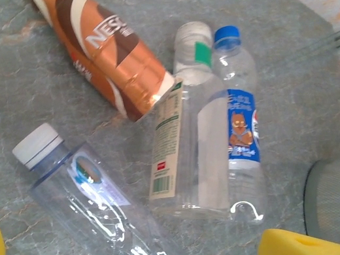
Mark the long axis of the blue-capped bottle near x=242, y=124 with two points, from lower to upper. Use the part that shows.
x=250, y=222 and x=232, y=24

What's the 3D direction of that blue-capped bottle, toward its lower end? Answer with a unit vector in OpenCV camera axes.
(0.01, 0.93, -0.36)

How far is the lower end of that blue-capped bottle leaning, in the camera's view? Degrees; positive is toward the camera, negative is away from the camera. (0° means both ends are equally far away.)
24

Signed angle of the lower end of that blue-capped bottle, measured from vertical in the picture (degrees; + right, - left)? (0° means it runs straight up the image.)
5

